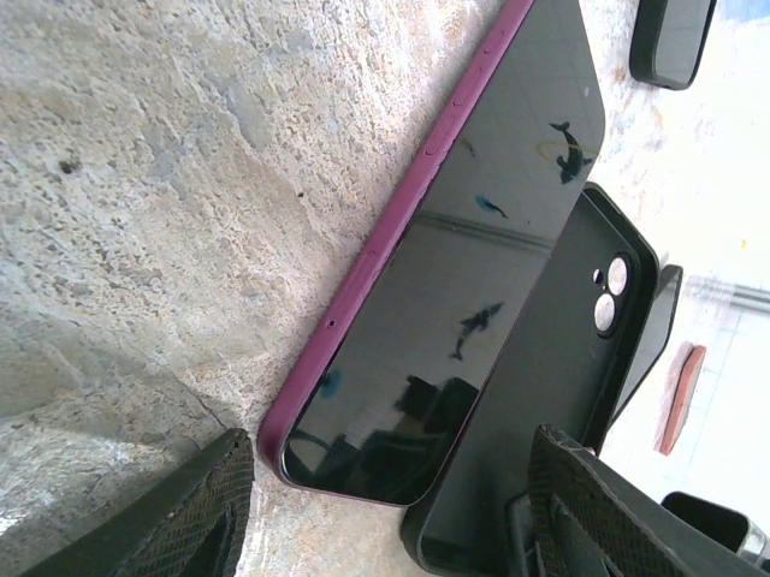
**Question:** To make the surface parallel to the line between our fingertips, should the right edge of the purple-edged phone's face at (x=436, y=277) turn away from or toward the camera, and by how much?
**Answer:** turn it 45 degrees toward the camera

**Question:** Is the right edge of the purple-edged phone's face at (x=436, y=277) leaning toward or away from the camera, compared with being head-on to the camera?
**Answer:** away from the camera

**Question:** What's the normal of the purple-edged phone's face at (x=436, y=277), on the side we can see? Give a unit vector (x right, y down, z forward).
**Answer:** [0.71, 0.27, -0.65]

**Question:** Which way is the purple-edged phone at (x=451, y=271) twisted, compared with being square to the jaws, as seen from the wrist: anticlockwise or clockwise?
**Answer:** clockwise

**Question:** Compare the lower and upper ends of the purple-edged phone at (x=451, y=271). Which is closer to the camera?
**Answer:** the lower end

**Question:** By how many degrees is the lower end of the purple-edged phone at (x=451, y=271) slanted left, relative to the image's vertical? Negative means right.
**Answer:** 28

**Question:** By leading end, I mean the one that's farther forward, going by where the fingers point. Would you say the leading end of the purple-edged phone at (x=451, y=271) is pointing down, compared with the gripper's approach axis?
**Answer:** no

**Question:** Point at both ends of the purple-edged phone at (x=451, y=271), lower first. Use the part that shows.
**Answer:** (x=327, y=506) and (x=589, y=8)

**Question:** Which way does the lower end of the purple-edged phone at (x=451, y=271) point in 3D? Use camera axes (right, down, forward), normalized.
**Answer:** [-0.47, 0.87, -0.16]

